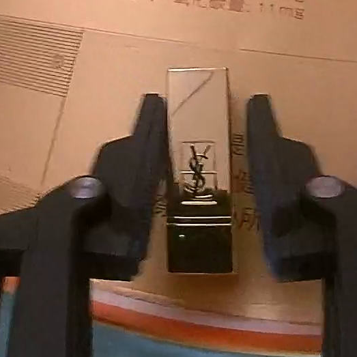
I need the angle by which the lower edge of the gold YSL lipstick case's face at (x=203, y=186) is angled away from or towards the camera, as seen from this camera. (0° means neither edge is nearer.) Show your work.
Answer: Normal (right, down, forward): (-0.13, -0.07, -0.99)
Result: 3 deg towards
